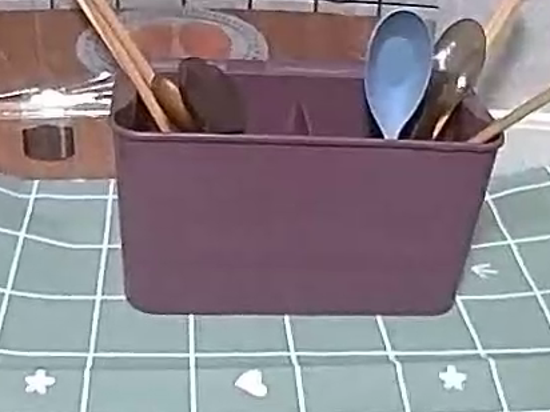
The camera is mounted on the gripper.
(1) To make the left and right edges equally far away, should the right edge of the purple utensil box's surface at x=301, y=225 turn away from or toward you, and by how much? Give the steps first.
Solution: Normal (right, down, forward): [0.08, 0.54, -0.84]
Result: Turn it toward me by 7°.
